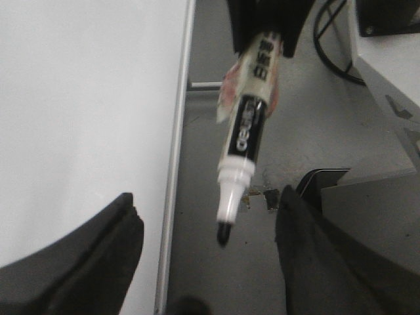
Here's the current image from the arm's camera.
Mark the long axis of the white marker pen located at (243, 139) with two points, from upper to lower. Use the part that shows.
(267, 31) and (220, 245)

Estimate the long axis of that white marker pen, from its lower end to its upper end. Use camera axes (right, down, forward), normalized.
x=0.23, y=-0.90, z=0.37

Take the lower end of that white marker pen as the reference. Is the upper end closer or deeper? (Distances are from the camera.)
Deeper

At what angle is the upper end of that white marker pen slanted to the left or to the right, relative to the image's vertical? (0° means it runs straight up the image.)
To the right by 12°

